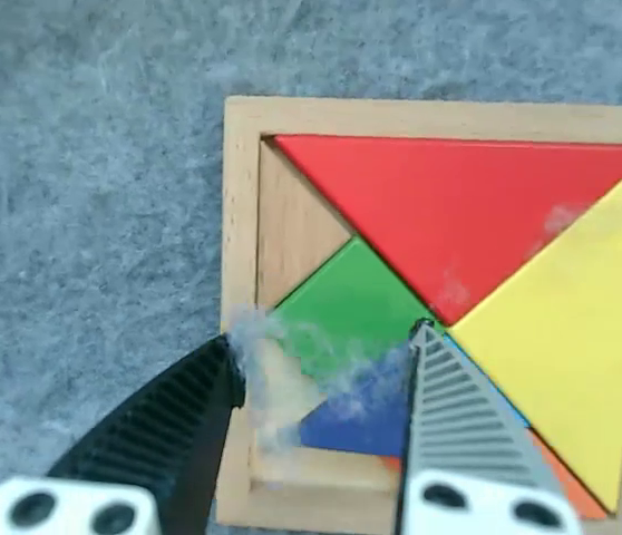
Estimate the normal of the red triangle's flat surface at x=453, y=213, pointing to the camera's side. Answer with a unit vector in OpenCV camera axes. [0.05, 0.09, -0.99]
